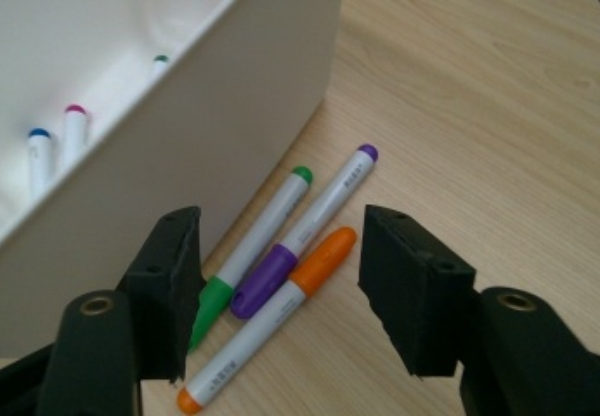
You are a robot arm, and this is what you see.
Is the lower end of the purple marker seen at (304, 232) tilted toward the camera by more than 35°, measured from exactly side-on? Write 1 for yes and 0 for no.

0

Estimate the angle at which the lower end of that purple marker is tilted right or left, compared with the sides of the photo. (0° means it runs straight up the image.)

left by 39°

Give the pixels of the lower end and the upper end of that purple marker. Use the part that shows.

(236, 315) and (373, 147)

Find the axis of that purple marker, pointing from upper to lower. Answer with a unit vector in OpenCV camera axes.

(-0.61, 0.73, -0.32)

